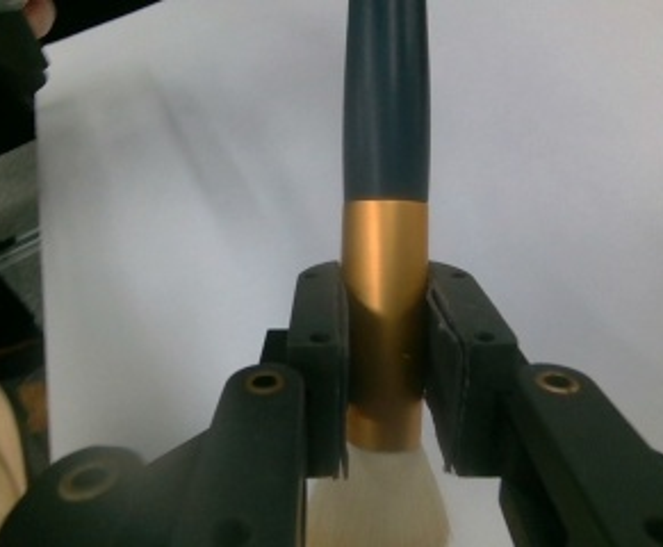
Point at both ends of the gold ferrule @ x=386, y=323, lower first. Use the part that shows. x=383, y=450 and x=388, y=201
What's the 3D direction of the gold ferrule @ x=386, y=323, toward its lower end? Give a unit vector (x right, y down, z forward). [-0.01, 0.99, 0.11]
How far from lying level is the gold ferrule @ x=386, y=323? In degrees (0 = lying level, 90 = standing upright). 39°.
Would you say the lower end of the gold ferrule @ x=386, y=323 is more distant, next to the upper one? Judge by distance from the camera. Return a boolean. True
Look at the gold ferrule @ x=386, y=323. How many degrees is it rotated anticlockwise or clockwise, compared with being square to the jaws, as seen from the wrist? 0°.
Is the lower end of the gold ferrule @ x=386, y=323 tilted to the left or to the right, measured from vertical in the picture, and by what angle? 1° left.
